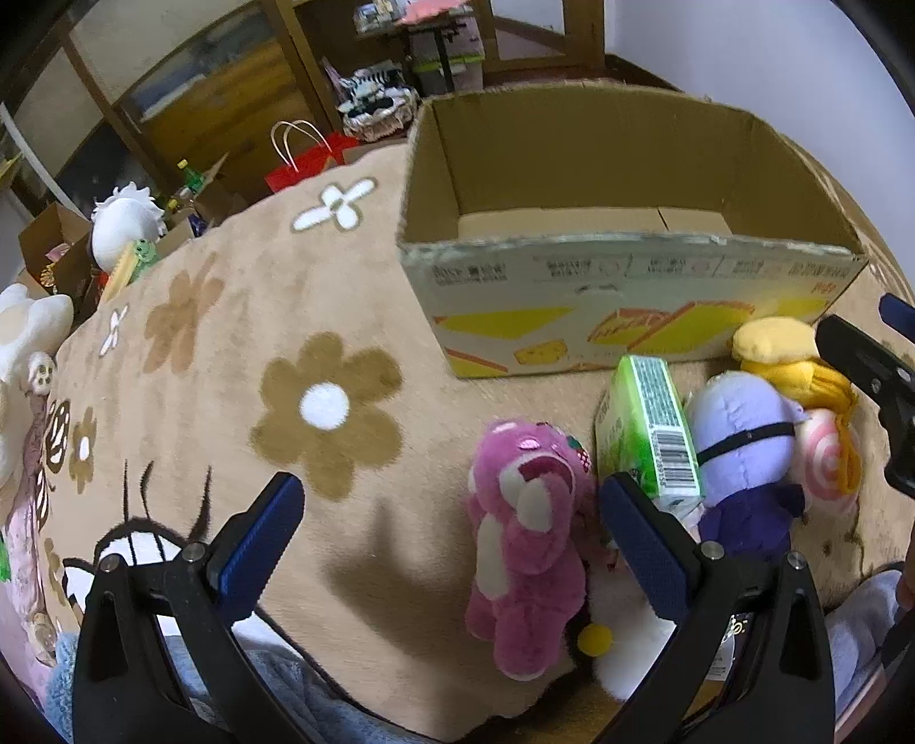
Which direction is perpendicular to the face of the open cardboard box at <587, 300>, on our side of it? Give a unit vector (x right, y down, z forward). x=0.02, y=0.92, z=-0.39
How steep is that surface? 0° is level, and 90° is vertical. 88 degrees
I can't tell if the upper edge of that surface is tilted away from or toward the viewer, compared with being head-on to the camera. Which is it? Toward
